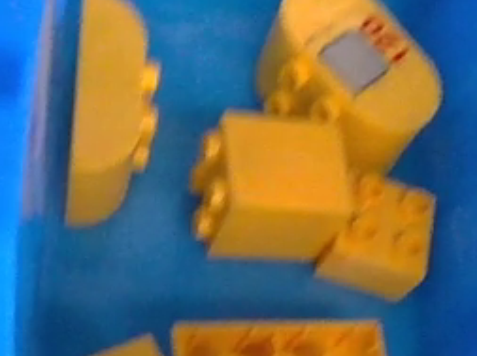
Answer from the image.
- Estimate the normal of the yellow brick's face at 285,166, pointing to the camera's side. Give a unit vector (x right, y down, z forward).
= x=0.28, y=-0.51, z=-0.81
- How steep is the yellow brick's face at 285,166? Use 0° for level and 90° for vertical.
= 1 deg
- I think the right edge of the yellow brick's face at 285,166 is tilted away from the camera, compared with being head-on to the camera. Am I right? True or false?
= true
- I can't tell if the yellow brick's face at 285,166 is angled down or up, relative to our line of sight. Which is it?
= up
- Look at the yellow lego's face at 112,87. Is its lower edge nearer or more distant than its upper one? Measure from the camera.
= nearer
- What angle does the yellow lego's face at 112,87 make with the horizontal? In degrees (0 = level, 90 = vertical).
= 3 deg
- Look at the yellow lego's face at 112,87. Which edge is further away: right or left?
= right
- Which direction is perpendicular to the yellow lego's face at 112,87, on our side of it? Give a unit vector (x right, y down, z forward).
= x=0.30, y=-0.50, z=-0.81
